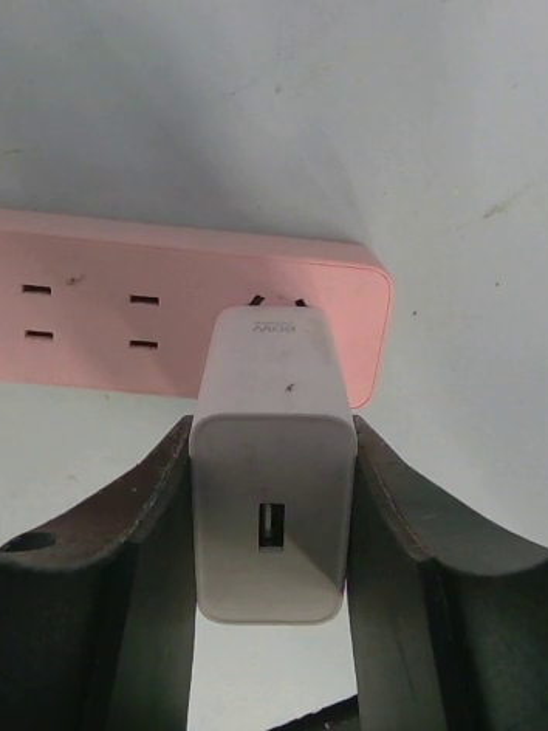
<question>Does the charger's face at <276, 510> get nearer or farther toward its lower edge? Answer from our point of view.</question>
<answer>Farther.</answer>
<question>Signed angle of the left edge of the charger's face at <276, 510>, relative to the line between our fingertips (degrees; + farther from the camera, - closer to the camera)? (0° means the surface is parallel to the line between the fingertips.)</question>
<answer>-3</answer>
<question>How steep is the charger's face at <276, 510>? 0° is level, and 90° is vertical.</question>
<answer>5°.</answer>
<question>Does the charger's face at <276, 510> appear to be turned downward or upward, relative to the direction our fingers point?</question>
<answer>Upward.</answer>
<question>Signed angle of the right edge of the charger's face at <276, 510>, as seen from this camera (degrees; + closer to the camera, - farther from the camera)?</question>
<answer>-2</answer>
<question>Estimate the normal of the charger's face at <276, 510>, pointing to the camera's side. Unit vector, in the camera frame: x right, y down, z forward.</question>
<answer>[0.03, 0.34, -0.94]</answer>
